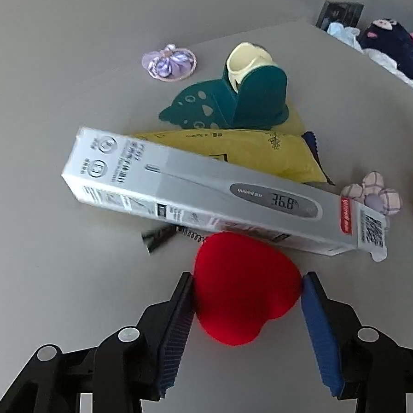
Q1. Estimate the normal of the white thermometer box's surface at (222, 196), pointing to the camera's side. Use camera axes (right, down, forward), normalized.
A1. x=0.12, y=-0.29, z=-0.95

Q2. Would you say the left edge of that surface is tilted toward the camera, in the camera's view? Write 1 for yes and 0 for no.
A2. 1

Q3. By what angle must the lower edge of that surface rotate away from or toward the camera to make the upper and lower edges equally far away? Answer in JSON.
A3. {"turn": "away", "degrees": 19}

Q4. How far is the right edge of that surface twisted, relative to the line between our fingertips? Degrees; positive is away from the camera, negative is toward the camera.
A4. 14

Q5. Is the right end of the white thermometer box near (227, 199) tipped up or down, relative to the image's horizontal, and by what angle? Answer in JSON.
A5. {"direction": "down", "degrees": 14}

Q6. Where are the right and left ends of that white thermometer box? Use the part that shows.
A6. (390, 241) and (64, 162)

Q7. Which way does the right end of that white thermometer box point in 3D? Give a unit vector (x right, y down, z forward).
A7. x=0.97, y=0.23, z=0.05

